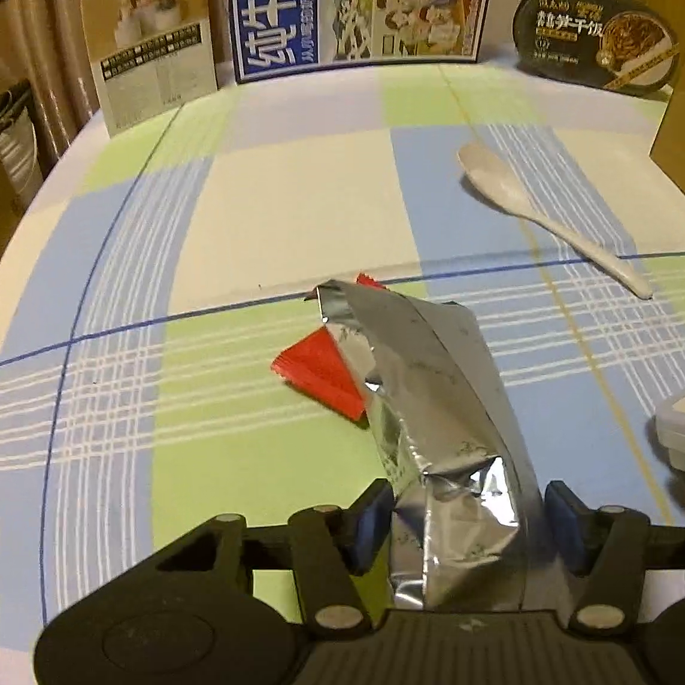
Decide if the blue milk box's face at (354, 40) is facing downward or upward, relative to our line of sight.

Down.

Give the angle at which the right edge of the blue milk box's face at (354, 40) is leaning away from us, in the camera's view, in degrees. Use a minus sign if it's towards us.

6

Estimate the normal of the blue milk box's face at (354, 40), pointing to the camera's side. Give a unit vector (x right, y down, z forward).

x=0.15, y=0.78, z=-0.60

